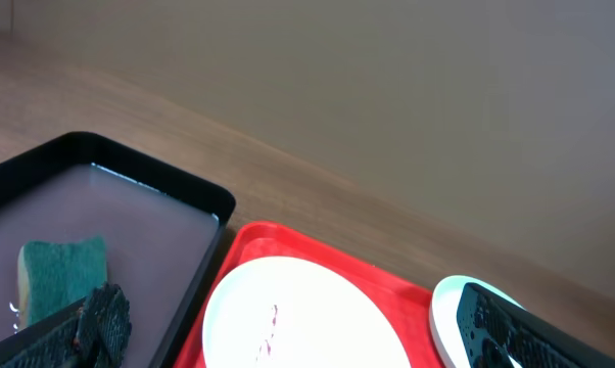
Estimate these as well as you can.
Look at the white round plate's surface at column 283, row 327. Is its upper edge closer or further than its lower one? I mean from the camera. Further.
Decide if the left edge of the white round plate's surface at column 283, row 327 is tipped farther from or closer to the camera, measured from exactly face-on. Closer.
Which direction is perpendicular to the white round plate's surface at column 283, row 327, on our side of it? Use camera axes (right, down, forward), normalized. x=0.43, y=-0.78, z=-0.45
